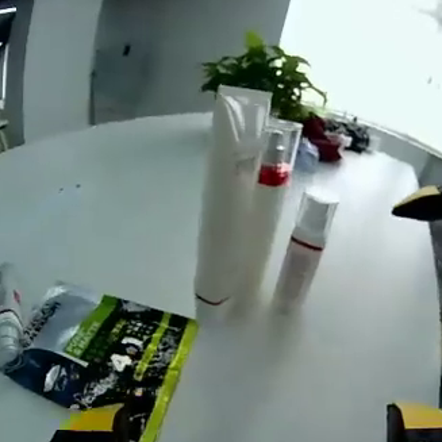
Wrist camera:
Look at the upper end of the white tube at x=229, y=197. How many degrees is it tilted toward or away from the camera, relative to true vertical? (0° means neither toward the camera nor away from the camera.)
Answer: away by 2°
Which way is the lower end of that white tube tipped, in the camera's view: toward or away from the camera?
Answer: away
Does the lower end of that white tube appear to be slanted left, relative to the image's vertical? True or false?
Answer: true
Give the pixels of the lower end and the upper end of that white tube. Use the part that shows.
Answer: x=213, y=307 and x=248, y=89
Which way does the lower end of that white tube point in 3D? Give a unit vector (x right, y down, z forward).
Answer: (-0.12, 0.89, 0.44)
